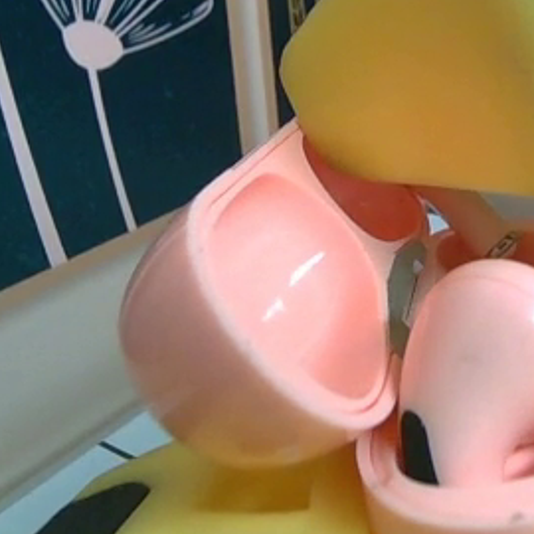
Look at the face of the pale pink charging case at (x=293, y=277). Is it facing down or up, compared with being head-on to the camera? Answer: up
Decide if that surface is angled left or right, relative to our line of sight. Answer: right
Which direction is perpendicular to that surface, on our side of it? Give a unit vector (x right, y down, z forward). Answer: x=0.64, y=-0.55, z=-0.54
